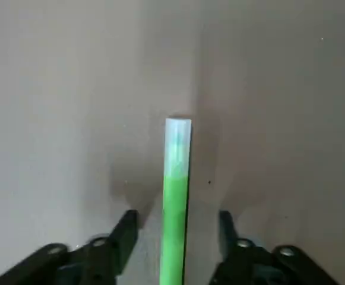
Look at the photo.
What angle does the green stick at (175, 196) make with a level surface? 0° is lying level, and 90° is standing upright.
1°.

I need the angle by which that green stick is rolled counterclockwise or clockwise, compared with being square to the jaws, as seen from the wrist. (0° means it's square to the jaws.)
3° CW.

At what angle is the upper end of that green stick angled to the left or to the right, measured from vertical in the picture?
3° right.

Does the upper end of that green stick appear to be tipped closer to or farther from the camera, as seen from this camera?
Closer.

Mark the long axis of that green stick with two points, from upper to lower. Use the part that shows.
(178, 118) and (171, 284)

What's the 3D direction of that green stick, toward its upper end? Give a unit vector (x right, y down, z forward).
(0.04, -0.99, -0.15)

